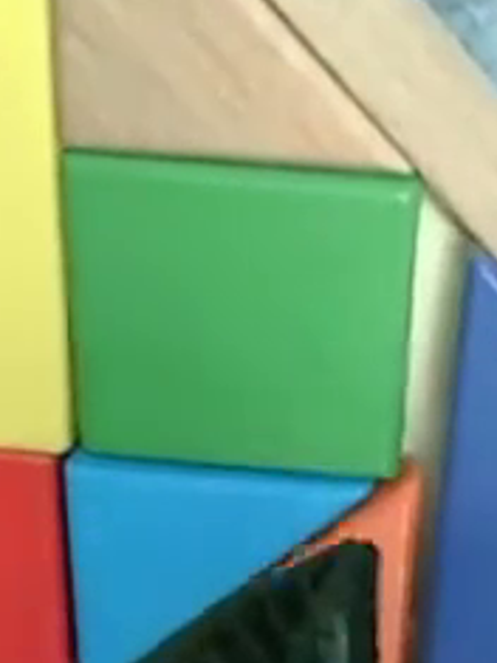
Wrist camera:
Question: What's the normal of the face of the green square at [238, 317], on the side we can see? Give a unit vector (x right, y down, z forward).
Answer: (-0.19, 0.46, -0.87)

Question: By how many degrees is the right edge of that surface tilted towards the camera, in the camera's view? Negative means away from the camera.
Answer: 13

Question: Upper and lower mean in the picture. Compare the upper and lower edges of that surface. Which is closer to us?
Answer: Upper

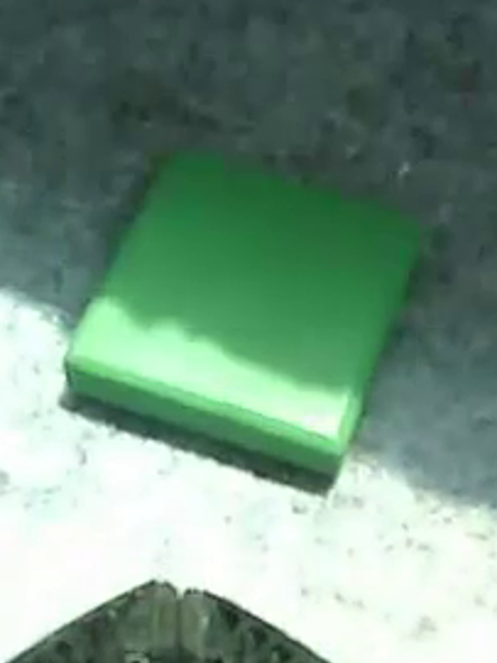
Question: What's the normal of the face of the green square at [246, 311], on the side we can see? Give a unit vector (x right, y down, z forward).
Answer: (0.03, -0.51, -0.86)

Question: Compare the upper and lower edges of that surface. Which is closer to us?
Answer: Lower

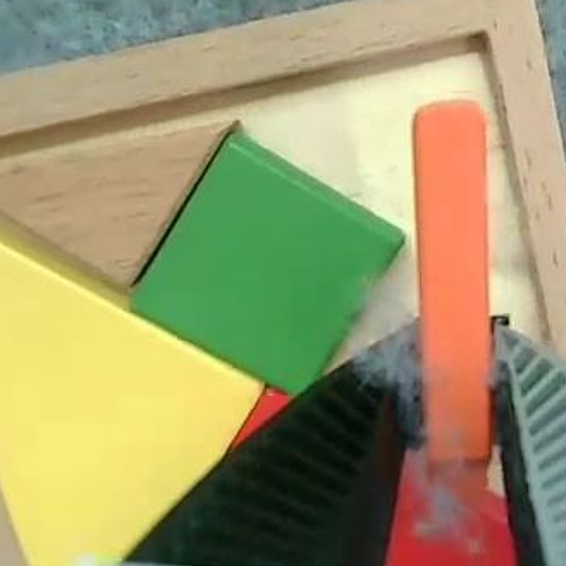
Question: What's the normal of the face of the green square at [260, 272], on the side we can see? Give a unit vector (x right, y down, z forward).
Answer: (-0.12, 0.22, -0.97)

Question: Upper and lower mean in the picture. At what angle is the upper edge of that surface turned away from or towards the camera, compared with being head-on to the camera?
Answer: Towards by 12 degrees

